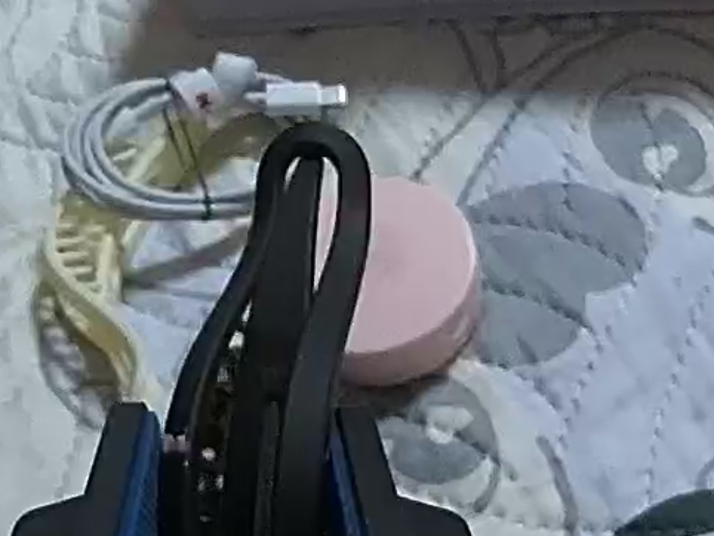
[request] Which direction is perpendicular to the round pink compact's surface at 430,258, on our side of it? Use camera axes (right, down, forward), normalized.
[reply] x=-0.14, y=-0.53, z=-0.83
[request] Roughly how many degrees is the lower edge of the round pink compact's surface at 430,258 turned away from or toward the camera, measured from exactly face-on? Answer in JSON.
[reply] {"direction": "toward", "degrees": 33}
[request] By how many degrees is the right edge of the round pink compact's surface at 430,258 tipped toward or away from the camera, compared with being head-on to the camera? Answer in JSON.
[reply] {"direction": "toward", "degrees": 5}
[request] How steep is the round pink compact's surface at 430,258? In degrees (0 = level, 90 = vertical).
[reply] 1 degree
